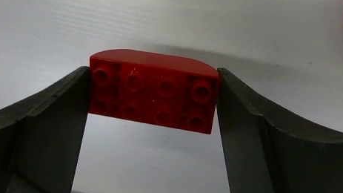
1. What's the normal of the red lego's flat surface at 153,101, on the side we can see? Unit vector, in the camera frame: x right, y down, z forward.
(-0.12, 0.47, -0.87)
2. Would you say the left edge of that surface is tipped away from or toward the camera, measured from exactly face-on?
Away
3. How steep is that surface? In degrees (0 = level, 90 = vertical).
10°
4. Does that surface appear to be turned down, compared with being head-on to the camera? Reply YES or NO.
YES
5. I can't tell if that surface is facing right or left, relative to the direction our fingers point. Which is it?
Left
